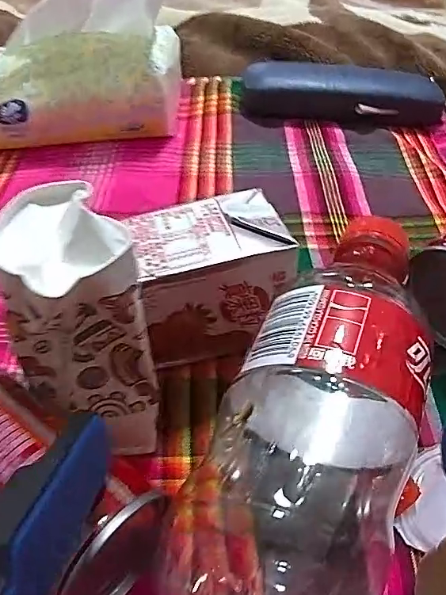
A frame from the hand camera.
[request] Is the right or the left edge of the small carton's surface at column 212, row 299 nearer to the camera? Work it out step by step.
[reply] Normal (right, down, forward): x=0.27, y=0.70, z=-0.66
Result: left
